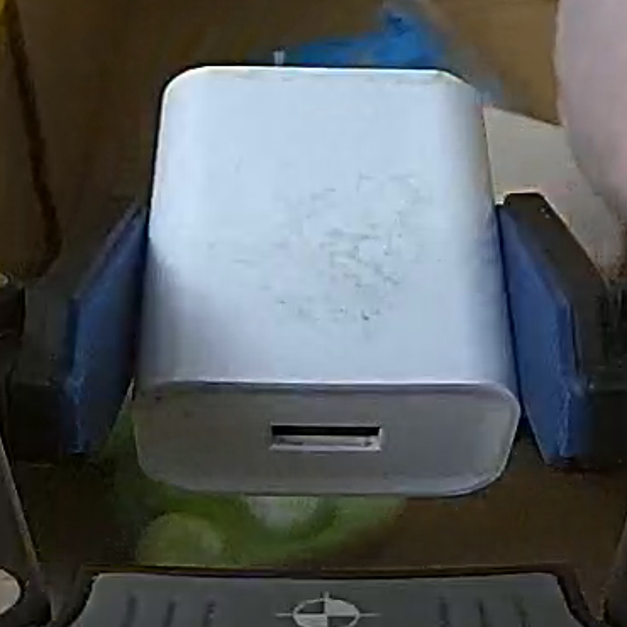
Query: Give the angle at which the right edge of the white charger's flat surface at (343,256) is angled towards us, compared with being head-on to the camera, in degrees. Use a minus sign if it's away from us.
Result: -2
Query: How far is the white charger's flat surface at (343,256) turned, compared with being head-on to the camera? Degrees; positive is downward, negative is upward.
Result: -33
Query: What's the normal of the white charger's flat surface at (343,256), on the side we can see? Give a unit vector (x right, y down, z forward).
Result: (0.01, -0.50, -0.86)
